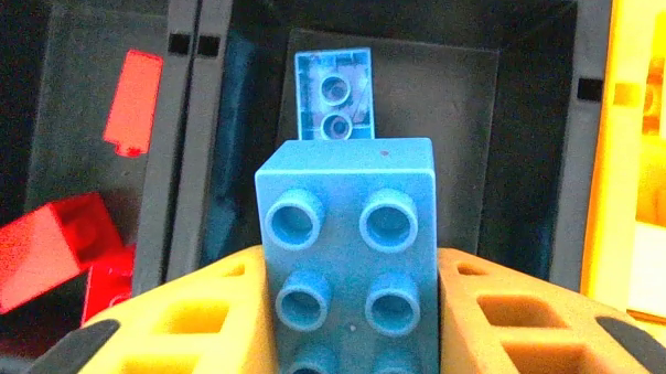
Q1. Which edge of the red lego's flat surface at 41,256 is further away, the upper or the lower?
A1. lower

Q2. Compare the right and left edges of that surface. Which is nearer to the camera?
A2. right

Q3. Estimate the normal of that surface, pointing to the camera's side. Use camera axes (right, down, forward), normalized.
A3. (-0.08, 0.16, -0.98)

